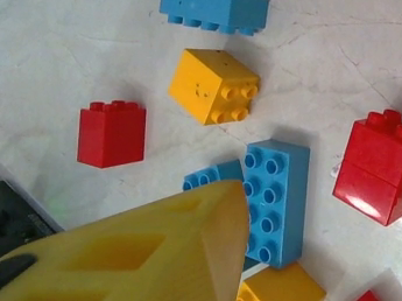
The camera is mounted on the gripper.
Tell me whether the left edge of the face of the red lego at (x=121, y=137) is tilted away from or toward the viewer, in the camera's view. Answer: Toward
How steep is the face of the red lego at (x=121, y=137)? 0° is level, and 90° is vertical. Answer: 89 deg
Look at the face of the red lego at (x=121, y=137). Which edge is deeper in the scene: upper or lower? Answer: Lower
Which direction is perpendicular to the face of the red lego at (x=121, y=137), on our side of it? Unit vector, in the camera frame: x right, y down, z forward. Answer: [0.65, 0.18, -0.74]
